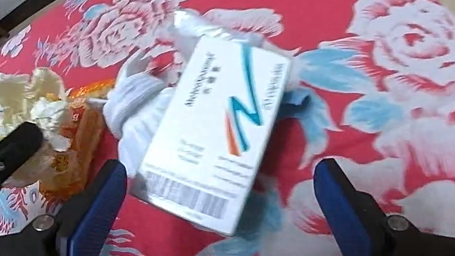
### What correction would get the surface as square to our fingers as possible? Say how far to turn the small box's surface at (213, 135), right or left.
Turn it 3 deg right.

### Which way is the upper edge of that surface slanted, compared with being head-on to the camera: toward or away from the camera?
Away from the camera.

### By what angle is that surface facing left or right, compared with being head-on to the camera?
3 deg left.

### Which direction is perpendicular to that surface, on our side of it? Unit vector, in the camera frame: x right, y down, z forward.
[-0.01, -0.30, -0.95]

